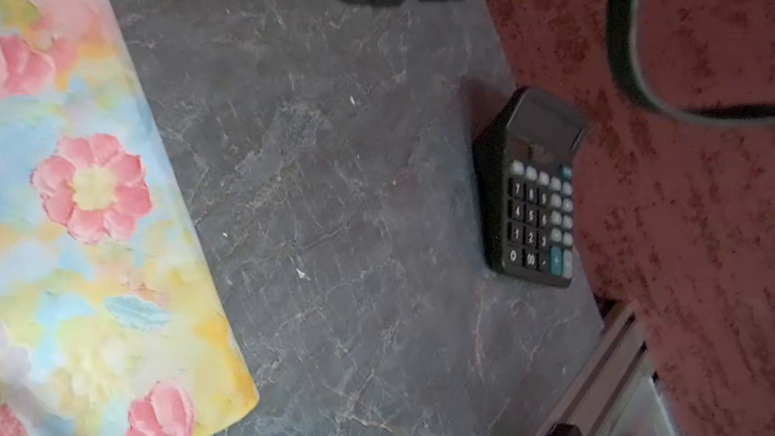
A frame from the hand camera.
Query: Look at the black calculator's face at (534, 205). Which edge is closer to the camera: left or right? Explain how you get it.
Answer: Normal (right, down, forward): [0.84, -0.03, -0.54]
Result: The left edge
